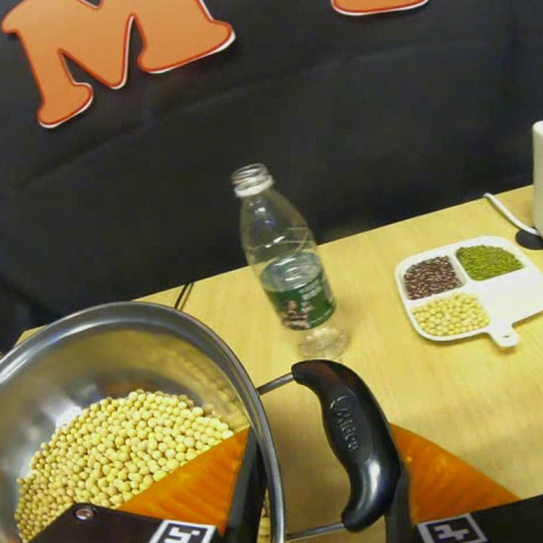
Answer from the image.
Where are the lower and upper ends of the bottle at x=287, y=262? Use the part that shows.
x=330, y=359 and x=245, y=166
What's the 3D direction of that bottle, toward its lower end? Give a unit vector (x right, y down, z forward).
[0.35, 0.84, 0.41]
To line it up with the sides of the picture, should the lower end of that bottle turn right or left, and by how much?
turn it 24° left
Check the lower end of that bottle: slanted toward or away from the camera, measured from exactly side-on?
away
